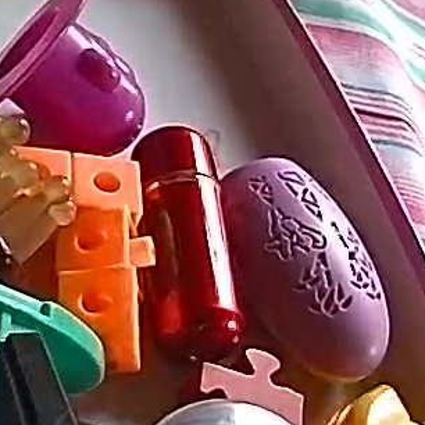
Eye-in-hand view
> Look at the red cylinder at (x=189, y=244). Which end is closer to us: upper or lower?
Lower
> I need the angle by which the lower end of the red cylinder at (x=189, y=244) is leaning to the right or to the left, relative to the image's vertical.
5 degrees right
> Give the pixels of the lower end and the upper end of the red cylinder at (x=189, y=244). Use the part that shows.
(x=197, y=364) and (x=176, y=124)
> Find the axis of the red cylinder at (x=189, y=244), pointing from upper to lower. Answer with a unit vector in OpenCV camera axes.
x=0.10, y=0.81, z=-0.57
